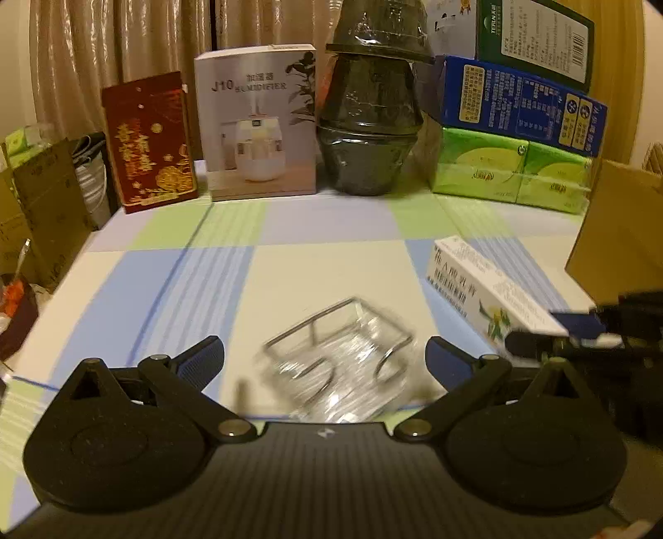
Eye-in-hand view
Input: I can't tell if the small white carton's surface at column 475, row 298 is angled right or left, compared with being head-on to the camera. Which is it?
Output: left
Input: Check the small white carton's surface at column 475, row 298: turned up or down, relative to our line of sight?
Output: down
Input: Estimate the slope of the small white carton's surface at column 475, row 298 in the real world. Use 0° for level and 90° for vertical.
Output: 90 degrees
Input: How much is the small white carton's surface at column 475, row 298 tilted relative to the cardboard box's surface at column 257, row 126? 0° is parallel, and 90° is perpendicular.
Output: 75 degrees
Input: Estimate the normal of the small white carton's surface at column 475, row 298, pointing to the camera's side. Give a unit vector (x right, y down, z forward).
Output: [-0.91, 0.23, -0.33]
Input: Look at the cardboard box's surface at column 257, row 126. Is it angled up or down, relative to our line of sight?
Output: down
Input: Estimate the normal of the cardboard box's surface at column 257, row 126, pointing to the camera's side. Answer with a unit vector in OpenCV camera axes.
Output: [0.14, 0.62, -0.77]
